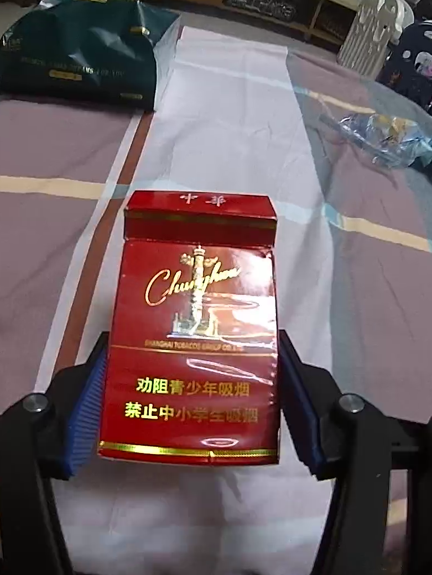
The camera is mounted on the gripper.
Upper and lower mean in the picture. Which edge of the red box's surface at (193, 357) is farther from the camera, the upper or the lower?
upper

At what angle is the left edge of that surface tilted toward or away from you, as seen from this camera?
toward by 3 degrees

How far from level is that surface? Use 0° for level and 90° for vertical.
8 degrees

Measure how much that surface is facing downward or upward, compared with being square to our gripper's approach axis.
up by 44 degrees

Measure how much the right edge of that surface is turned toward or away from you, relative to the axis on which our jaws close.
away by 2 degrees

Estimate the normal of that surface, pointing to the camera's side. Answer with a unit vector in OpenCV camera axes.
x=0.11, y=-0.40, z=-0.91

